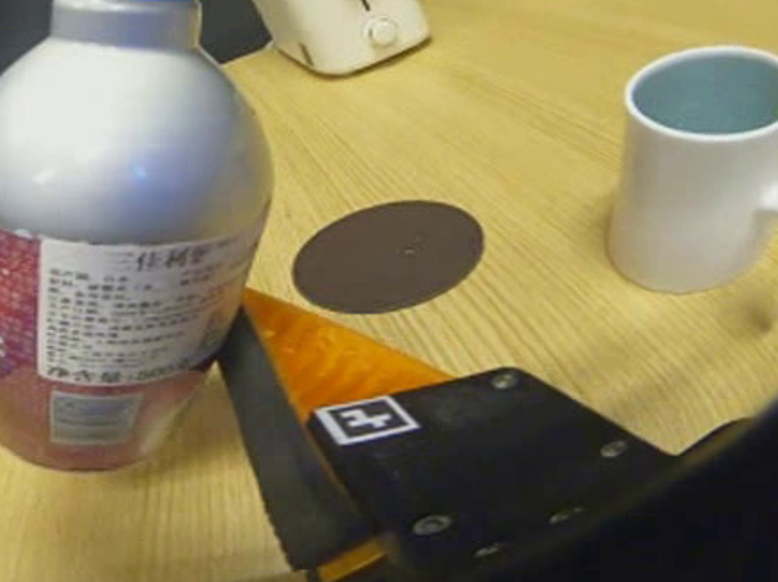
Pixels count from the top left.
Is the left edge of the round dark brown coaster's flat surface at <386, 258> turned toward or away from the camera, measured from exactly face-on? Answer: Away from the camera
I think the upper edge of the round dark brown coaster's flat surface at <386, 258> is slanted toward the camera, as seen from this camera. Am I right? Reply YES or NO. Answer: NO
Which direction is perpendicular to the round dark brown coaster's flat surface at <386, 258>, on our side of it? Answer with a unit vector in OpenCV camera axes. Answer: x=-0.20, y=-0.68, z=-0.70
